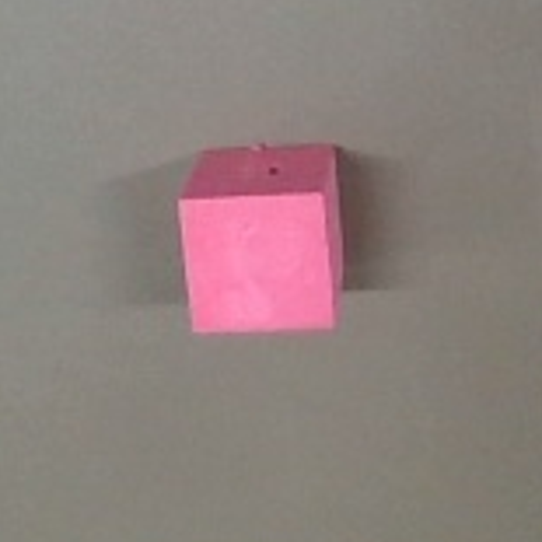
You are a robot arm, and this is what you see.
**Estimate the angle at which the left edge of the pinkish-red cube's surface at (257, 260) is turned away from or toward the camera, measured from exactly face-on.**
7° away.

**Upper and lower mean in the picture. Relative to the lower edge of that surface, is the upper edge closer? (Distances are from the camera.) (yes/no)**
Yes.

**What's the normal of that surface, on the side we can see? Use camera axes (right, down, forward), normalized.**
[-0.11, 0.40, -0.91]

